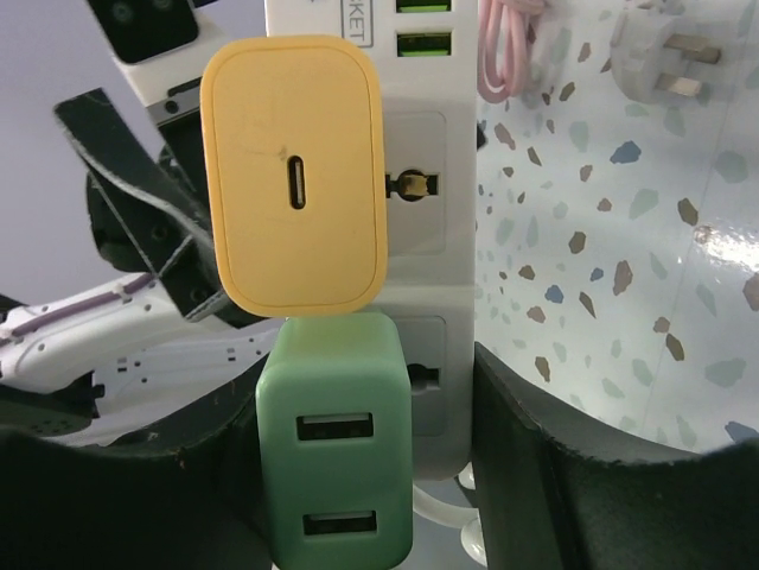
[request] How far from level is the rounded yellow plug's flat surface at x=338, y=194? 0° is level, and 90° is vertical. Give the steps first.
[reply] Normal (right, down, forward): (0.05, 0.14, -0.99)
Up: (-0.95, 0.12, -0.30)
Result: 74°
